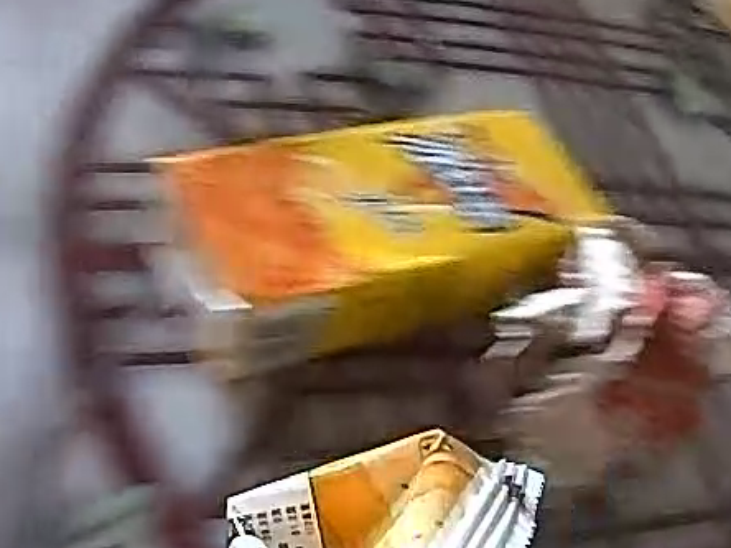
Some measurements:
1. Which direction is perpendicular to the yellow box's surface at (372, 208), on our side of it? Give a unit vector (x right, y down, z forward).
[0.27, -0.61, -0.74]
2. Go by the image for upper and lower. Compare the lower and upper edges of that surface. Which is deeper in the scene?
Upper.
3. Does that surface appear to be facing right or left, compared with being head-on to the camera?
Right.
